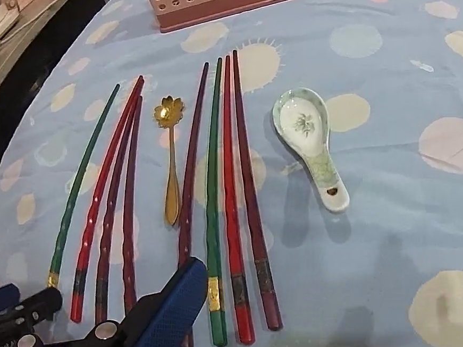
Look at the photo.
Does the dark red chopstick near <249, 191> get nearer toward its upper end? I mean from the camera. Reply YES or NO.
NO
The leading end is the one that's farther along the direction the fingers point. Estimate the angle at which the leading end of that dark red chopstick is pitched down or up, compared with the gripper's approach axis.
Up by 40°
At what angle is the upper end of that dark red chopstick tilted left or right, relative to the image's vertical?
Left by 8°
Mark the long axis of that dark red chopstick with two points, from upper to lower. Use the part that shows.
<235, 50> and <275, 330>
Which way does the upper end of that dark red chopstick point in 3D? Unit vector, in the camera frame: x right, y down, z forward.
x=-0.08, y=-0.80, z=0.60
